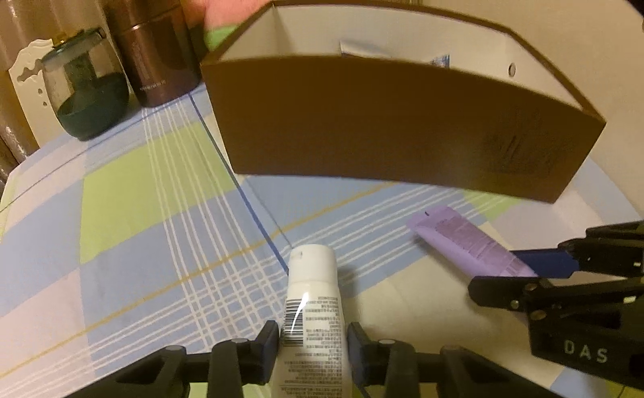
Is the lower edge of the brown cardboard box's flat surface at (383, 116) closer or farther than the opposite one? farther
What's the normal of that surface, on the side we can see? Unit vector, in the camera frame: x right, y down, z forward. [-0.09, 0.77, -0.64]
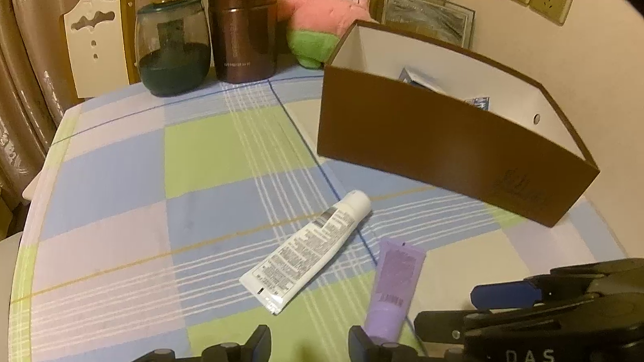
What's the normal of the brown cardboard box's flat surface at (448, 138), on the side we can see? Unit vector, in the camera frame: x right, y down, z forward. [-0.22, 0.68, -0.69]
